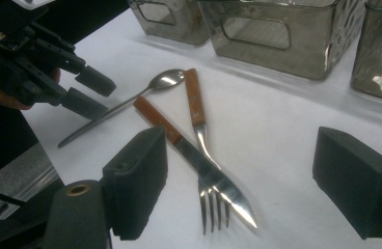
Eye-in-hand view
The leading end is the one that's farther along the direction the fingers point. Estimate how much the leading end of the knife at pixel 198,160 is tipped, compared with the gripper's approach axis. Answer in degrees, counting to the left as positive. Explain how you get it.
Ends: upper 137,98; lower 260,223
Axis, lower to upper (right, down, forward): [-0.57, -0.52, 0.63]
Fingers: [0.12, -0.31, 0.94]
Result: 43

